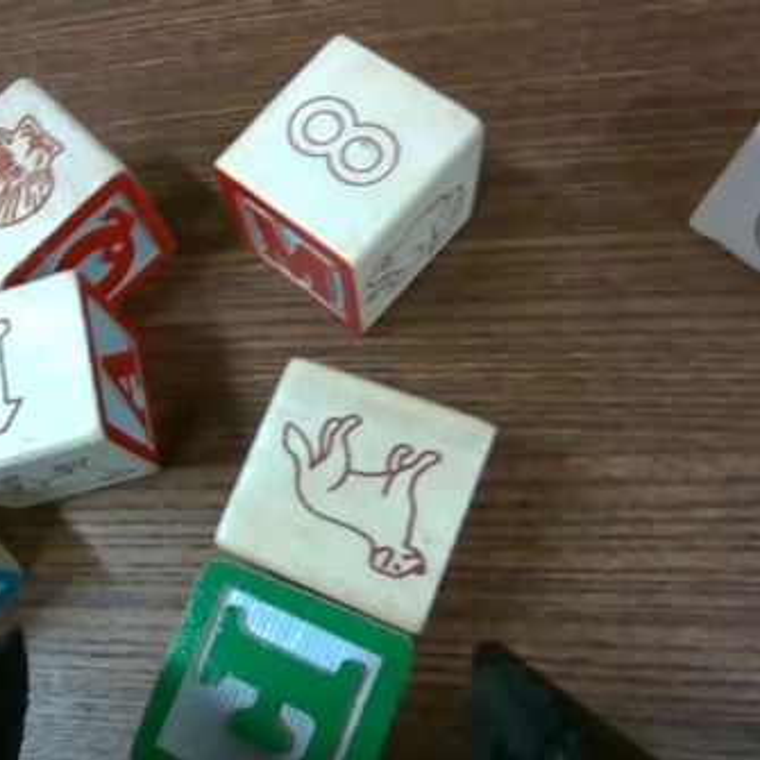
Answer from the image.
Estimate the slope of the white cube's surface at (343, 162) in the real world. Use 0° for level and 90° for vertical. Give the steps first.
Normal (right, down, forward): x=0.00, y=-0.21, z=-0.98
Up: x=-0.04, y=-0.31, z=-0.95
Result: 7 deg

